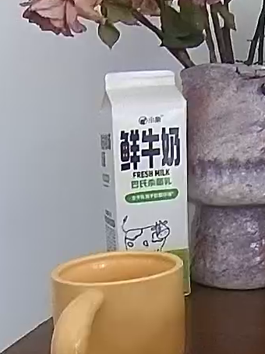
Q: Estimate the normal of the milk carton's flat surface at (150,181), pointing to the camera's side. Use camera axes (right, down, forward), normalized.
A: (0.21, 0.06, -0.98)
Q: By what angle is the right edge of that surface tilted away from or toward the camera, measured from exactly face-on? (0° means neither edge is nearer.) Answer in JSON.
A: {"direction": "away", "degrees": 14}
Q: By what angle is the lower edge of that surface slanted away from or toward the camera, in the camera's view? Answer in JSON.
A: {"direction": "away", "degrees": 4}
